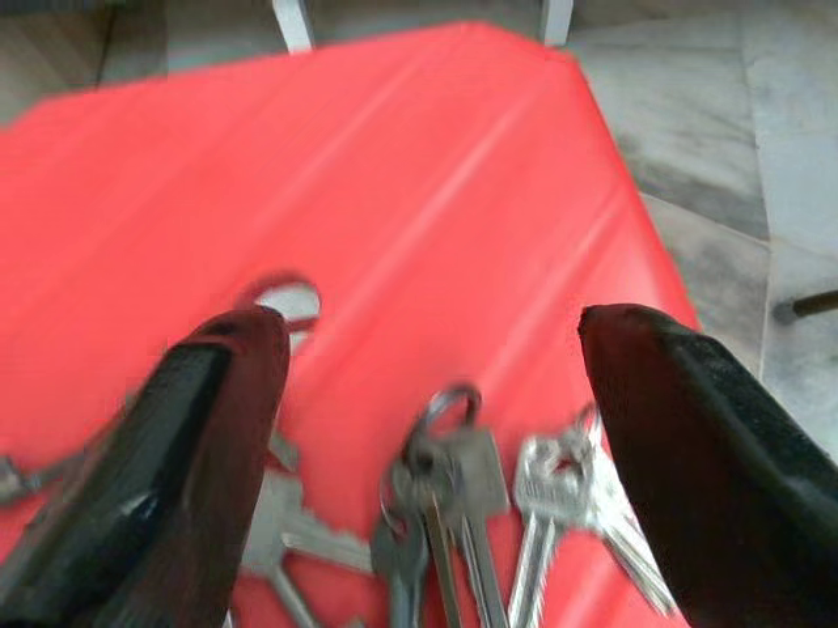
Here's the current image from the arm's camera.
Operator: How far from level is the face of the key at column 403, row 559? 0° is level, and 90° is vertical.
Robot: 16 deg.
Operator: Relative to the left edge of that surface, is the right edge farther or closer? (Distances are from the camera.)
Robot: Closer.
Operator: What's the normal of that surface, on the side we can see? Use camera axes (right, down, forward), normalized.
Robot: (-0.33, -0.48, -0.81)
